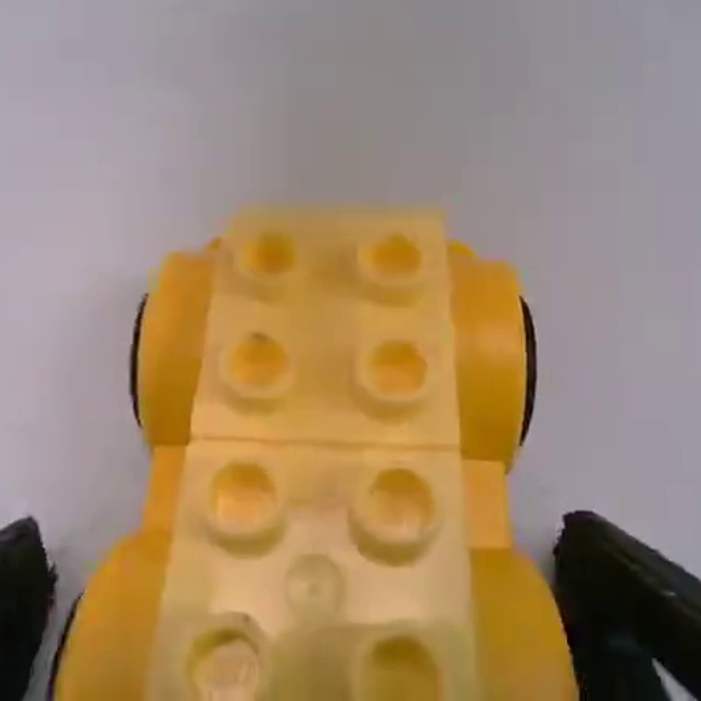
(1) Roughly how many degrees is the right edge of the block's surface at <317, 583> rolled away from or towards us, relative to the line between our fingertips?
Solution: 2 degrees towards
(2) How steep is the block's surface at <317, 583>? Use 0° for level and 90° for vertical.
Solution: 2 degrees
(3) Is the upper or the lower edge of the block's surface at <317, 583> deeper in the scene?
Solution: upper
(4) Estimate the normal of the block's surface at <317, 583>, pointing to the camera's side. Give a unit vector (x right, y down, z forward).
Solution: (0.03, -0.53, -0.85)
